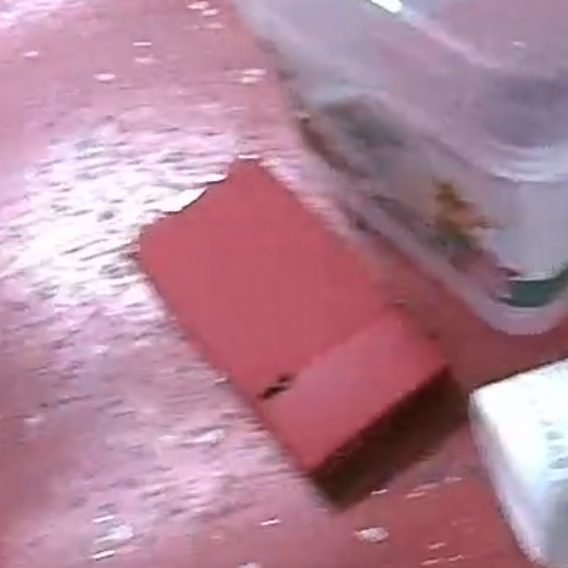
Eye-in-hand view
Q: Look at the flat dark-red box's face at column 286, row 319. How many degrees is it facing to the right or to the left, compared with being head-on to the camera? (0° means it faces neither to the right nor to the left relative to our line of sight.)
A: 15° to the left.
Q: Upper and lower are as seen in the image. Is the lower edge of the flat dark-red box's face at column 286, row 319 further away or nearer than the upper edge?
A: Nearer.
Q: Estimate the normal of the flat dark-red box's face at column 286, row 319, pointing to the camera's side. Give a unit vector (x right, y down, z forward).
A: [-0.22, -0.51, -0.83]
